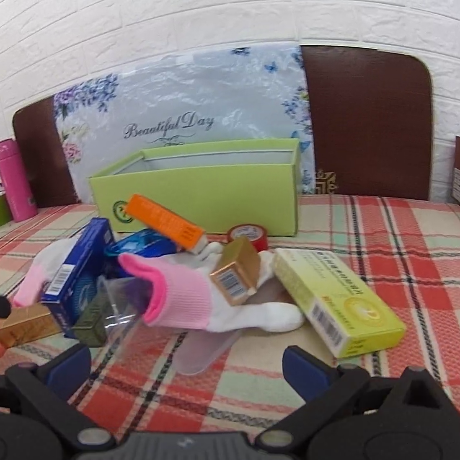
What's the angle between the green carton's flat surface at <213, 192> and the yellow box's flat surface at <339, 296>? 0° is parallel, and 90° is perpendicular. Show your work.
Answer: Normal (right, down, forward): [-0.25, 0.48, -0.84]
Other normal: [0.16, -0.91, -0.38]
Result: 81 degrees
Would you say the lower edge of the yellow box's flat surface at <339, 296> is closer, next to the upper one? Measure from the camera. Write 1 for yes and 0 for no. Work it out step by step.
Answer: Normal (right, down, forward): [0.16, -0.91, -0.38]
Result: 1
